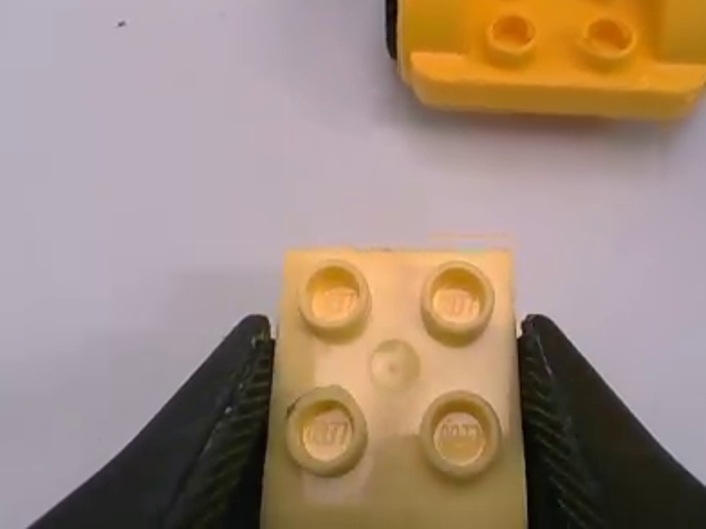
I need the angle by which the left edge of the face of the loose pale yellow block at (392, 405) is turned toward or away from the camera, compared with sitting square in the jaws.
Away by 5°
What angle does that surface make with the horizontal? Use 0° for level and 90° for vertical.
4°
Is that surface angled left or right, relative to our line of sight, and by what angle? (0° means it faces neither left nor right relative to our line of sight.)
Left by 5°
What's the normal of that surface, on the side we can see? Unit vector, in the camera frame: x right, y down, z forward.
[-0.14, -0.31, -0.94]
